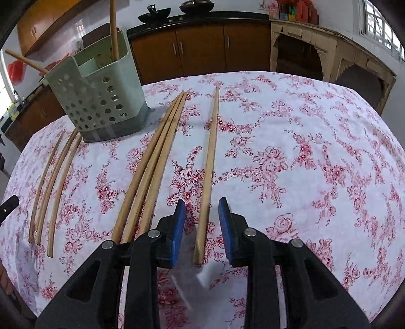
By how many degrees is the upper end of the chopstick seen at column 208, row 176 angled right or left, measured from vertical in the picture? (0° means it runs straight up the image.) right by 7 degrees
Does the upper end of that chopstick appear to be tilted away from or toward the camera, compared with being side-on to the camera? away from the camera
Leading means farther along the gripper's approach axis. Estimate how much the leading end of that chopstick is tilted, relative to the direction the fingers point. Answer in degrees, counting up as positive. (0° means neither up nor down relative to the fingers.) 38
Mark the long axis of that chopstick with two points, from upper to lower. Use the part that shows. column 217, row 87 and column 197, row 264
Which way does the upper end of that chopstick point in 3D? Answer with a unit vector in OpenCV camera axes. [0.12, -0.79, 0.60]
